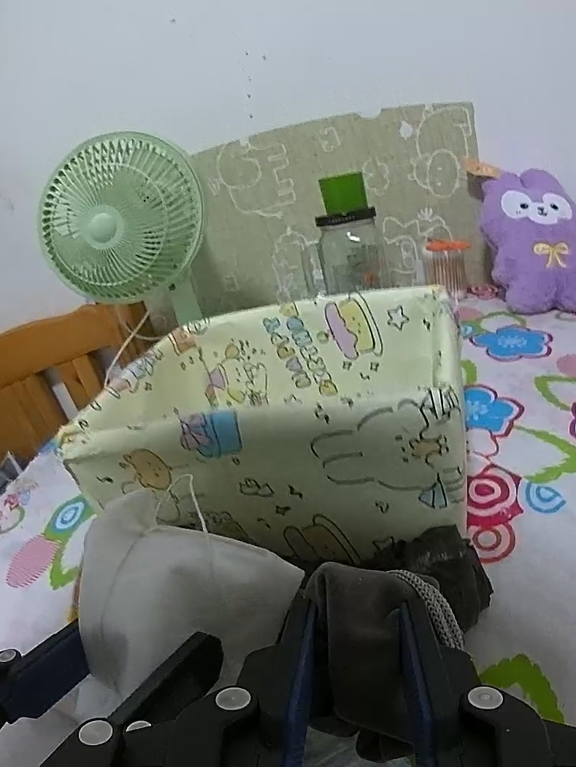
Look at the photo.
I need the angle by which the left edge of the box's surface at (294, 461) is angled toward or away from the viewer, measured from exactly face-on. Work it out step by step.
Normal (right, down, forward): [-0.24, 0.48, -0.84]
Result: away by 17 deg
